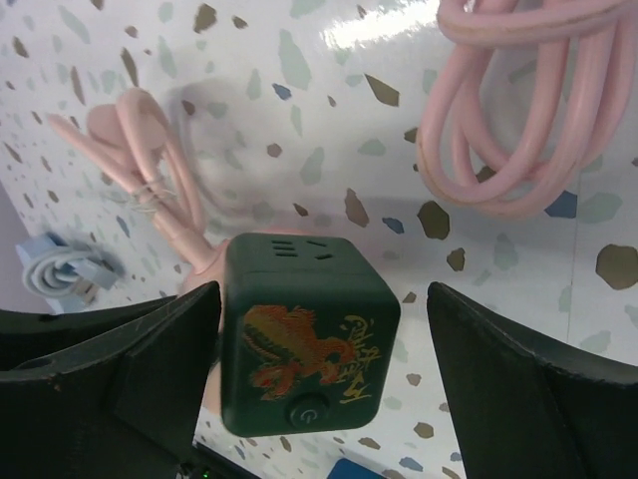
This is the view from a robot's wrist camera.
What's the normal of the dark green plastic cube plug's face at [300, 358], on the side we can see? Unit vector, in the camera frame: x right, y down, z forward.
[0.19, 0.28, -0.94]
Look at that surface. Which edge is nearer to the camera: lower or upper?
upper
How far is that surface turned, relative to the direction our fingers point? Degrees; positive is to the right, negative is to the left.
14
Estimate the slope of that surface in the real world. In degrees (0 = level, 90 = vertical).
46°
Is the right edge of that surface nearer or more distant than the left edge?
more distant
